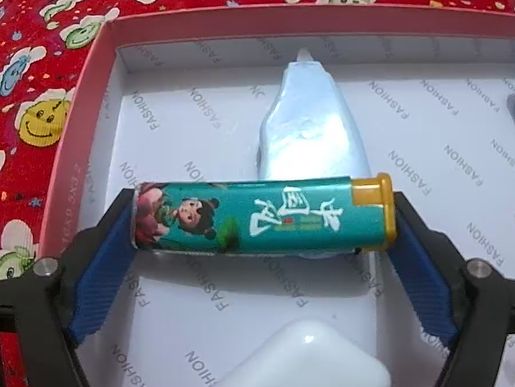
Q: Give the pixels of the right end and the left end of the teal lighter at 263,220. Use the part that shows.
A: 394,212 and 131,216
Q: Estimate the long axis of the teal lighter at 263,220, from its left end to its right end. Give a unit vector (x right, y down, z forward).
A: (1.00, -0.02, -0.09)
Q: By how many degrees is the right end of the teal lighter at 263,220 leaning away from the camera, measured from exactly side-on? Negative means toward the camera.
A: -5
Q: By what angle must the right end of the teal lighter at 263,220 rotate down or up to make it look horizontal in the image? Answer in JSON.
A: {"turn": "down", "degrees": 1}
